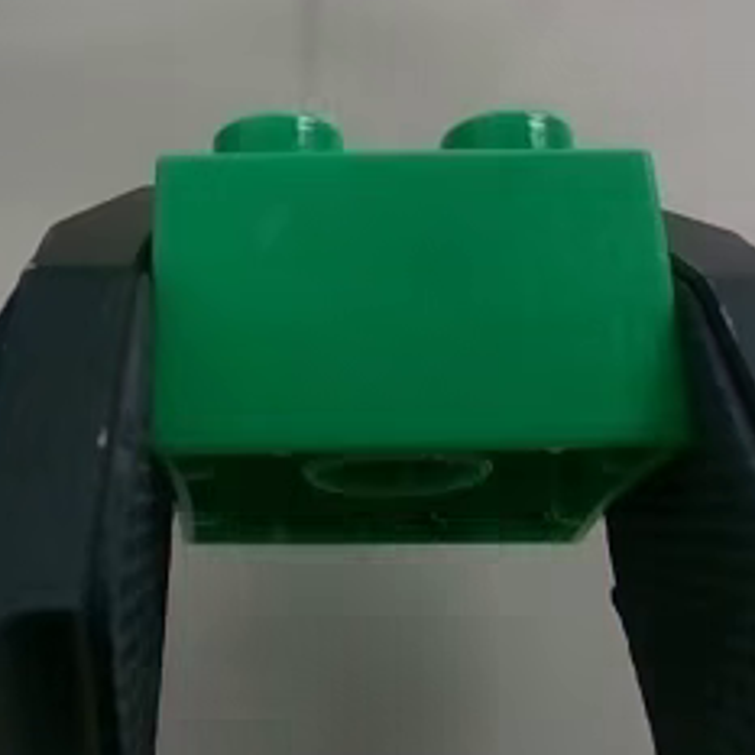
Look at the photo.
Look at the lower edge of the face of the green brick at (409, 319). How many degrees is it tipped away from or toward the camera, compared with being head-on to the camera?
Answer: 15° toward the camera.
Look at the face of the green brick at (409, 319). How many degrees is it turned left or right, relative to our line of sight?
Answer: 2° right.
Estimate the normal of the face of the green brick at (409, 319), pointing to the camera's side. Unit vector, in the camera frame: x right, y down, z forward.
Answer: x=0.01, y=-0.21, z=-0.98
